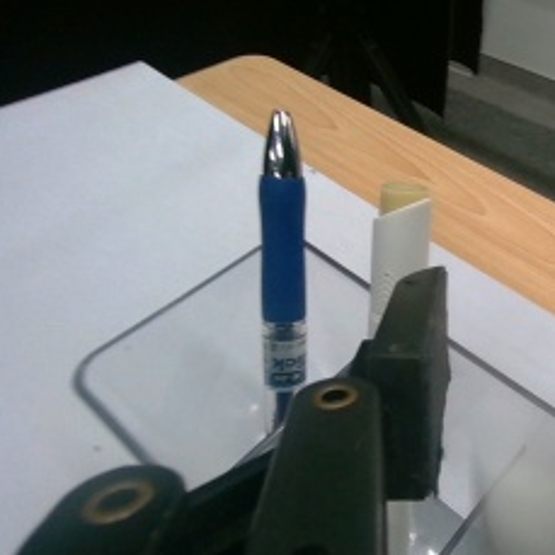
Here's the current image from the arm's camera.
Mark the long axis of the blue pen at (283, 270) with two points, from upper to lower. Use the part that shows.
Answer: (281, 112) and (286, 426)
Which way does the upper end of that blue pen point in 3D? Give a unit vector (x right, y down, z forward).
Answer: x=-0.02, y=-0.96, z=-0.27
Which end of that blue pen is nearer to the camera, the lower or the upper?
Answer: Upper.
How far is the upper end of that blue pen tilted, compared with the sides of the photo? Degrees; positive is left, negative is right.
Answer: 1
